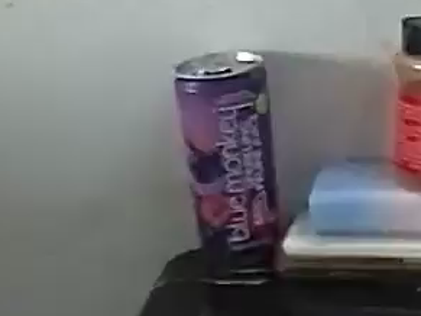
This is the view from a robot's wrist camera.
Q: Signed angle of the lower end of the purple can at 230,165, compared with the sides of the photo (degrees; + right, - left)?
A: 6
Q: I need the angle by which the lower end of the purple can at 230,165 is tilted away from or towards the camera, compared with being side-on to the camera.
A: away by 22 deg
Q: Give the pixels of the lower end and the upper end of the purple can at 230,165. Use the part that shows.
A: 242,278 and 218,53
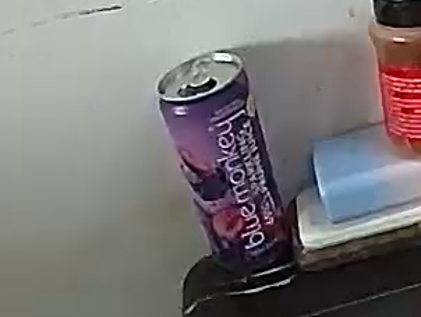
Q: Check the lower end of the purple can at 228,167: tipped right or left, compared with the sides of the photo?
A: right
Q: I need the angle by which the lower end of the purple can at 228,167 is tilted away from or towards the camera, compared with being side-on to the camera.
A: away by 31 deg
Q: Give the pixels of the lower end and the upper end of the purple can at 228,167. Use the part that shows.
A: 264,278 and 196,56
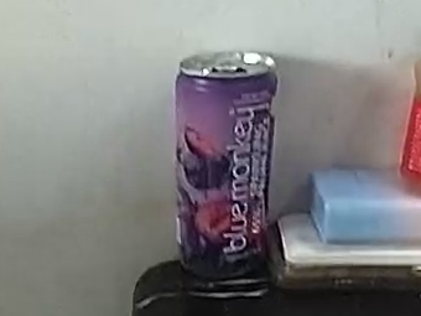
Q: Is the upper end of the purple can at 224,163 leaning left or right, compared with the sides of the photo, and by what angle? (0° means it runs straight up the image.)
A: right by 1 deg
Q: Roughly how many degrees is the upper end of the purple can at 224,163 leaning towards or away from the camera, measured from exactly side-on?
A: towards by 23 deg
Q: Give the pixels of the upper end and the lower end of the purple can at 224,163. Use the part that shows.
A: 227,52 and 223,276
